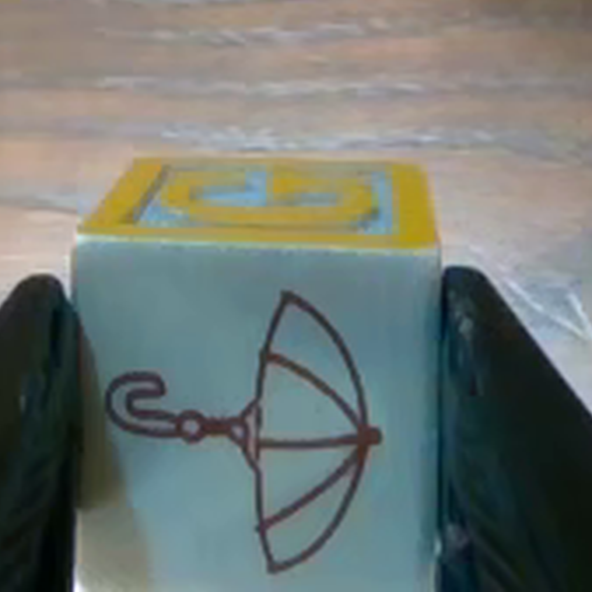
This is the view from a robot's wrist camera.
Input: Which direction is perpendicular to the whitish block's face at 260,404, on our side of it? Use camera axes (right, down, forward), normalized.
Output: [-0.03, 0.26, -0.96]
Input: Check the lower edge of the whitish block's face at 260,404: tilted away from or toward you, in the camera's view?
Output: Away
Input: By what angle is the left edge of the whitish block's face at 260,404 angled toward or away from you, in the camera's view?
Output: 4 degrees away
